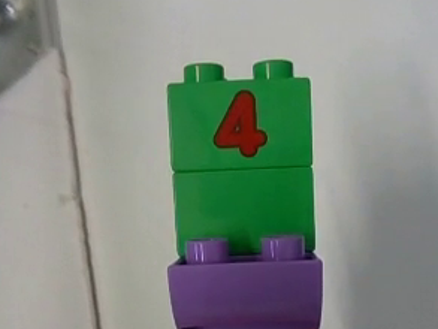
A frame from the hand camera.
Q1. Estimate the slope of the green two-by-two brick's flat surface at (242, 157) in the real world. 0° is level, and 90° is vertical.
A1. 37°

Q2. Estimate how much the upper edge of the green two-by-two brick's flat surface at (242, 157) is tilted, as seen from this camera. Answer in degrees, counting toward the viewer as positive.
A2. -4

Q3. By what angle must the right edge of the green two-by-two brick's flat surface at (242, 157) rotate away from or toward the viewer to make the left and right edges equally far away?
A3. turn it 4° away from the viewer

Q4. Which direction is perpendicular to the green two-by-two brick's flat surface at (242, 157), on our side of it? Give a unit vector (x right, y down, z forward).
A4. x=-0.10, y=-0.06, z=-0.99

